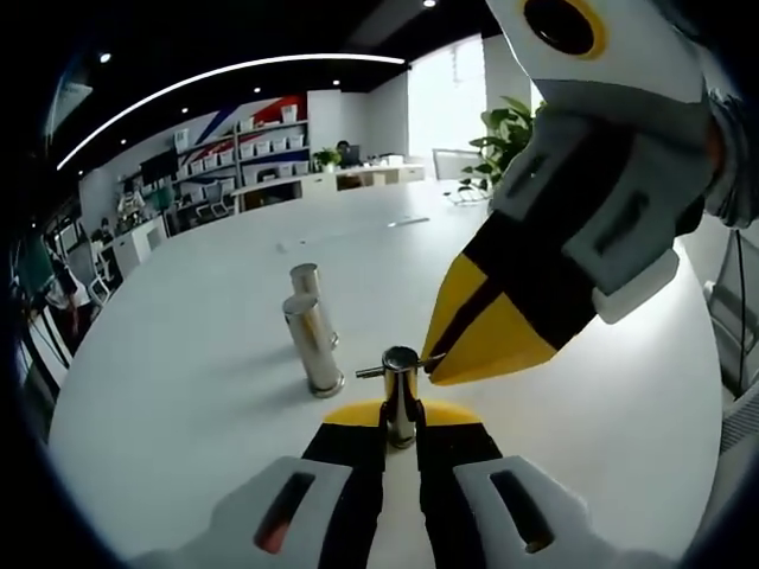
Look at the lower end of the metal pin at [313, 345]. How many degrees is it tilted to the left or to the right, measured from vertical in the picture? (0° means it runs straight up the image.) 19° right
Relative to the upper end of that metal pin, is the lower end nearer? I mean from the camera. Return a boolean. false
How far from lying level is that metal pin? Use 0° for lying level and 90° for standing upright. 88°
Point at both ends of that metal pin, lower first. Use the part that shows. [332, 395] and [297, 294]
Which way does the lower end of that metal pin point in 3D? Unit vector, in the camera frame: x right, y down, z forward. [0.09, 0.88, 0.47]
